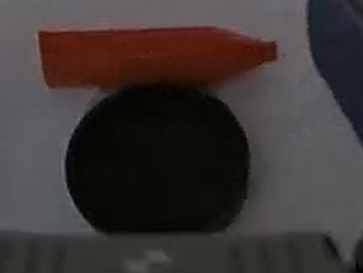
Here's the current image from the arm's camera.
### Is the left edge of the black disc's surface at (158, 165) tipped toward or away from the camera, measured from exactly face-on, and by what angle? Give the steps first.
Normal (right, down, forward): x=-0.15, y=-0.29, z=-0.95
Result: 10° away

